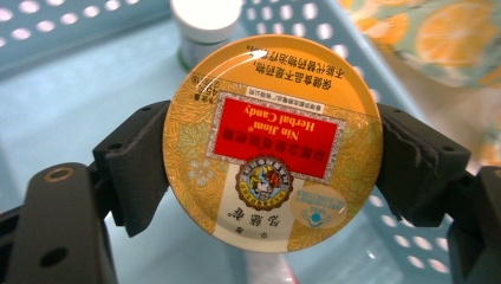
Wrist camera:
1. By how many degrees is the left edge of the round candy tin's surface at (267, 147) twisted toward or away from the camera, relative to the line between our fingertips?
5° away
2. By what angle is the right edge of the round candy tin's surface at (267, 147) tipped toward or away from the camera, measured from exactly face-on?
1° toward
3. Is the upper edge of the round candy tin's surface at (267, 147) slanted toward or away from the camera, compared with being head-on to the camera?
toward
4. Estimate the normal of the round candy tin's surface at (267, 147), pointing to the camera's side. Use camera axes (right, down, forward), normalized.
x=-0.08, y=0.13, z=-0.99
